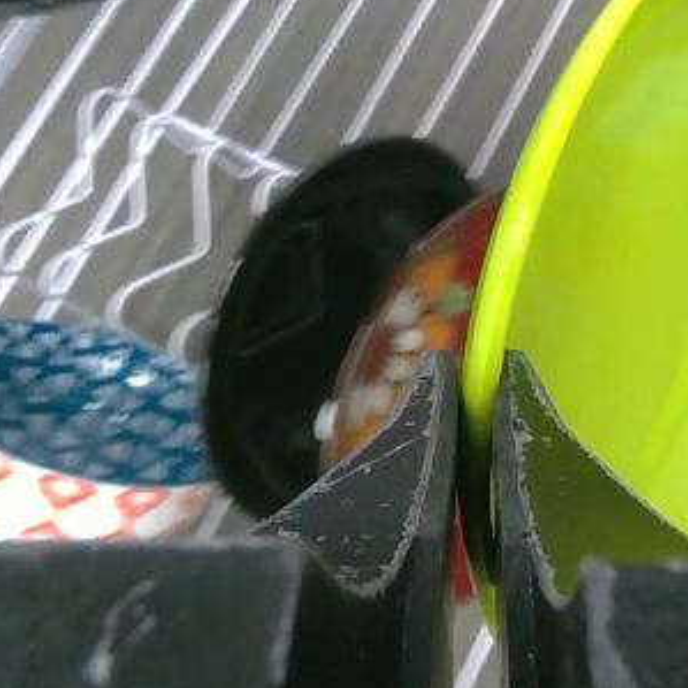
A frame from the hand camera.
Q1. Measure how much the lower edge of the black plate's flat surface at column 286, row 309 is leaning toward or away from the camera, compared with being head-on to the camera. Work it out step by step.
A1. Normal (right, down, forward): (0.62, 0.27, -0.74)
Result: 17 degrees away

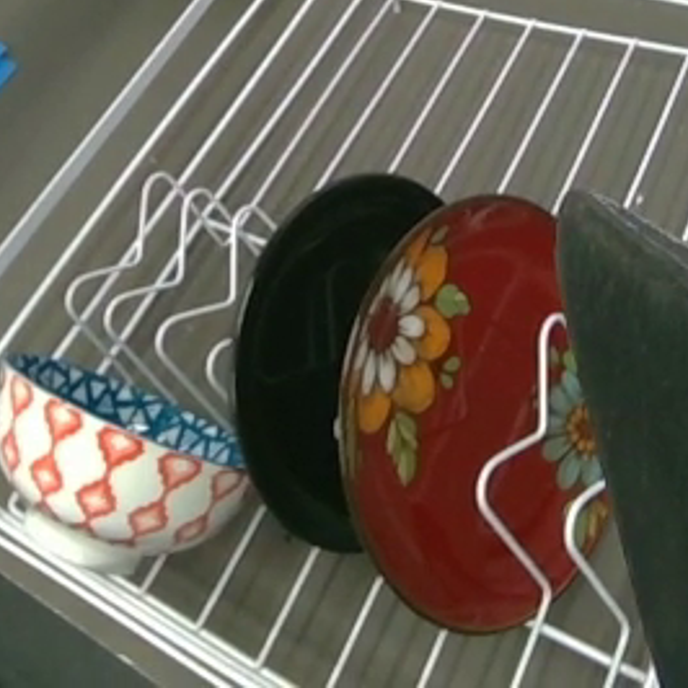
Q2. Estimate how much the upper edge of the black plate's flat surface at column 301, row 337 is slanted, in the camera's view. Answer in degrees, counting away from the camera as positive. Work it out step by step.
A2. Normal (right, down, forward): (0.57, 0.02, -0.82)
Result: -2

